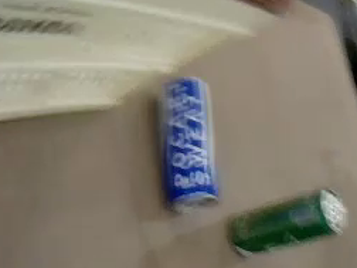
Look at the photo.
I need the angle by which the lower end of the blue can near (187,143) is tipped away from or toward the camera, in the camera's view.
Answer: toward by 23°
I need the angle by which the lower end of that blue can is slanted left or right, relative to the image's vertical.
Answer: right by 2°
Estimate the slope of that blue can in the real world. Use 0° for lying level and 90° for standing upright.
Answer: 1°
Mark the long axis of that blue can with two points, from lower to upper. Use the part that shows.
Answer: (190,209) and (186,78)
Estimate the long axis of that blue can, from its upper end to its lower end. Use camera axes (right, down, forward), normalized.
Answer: (0.05, 0.91, -0.41)
